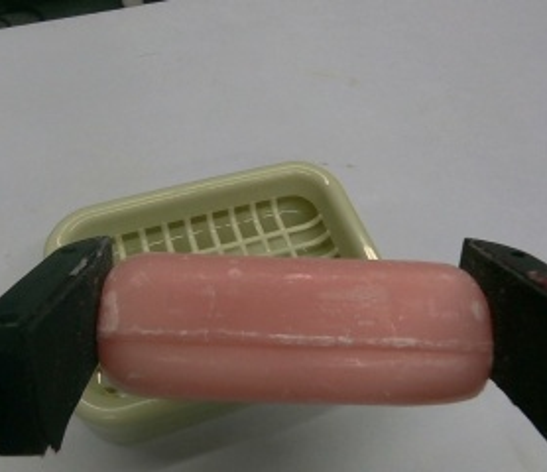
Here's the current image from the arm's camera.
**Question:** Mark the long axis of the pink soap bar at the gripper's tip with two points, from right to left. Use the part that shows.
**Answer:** (491, 340) and (98, 326)

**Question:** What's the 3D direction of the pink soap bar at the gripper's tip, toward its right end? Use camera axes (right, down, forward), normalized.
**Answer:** x=1.00, y=0.03, z=0.06

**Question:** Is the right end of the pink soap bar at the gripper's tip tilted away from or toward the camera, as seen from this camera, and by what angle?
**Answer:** 6 degrees away from the camera

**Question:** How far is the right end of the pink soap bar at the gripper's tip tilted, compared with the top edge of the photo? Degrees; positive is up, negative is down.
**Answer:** -2

